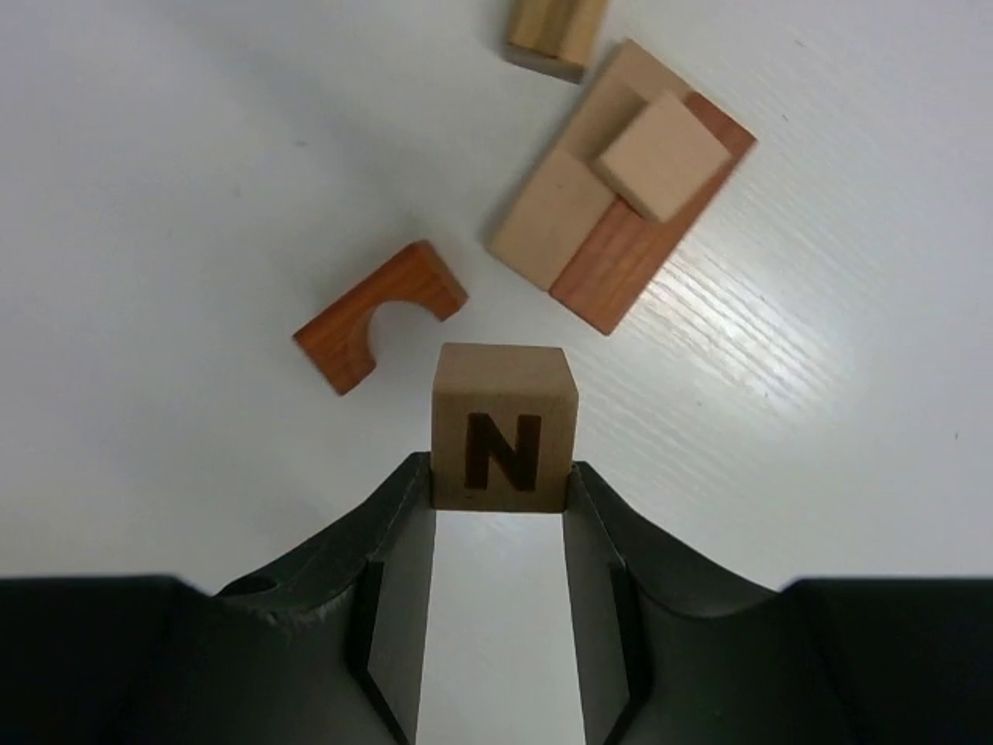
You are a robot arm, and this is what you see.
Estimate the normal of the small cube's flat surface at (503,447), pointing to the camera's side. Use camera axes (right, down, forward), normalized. (0.00, 0.37, -0.93)
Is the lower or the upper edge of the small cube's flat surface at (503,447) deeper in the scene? the lower edge
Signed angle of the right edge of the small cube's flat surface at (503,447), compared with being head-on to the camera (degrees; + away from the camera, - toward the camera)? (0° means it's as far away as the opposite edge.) 1
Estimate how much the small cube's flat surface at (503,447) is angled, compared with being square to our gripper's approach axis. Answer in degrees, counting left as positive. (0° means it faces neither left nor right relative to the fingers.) 0
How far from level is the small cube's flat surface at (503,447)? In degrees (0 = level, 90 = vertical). 7 degrees
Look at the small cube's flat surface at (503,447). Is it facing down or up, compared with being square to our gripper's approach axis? up
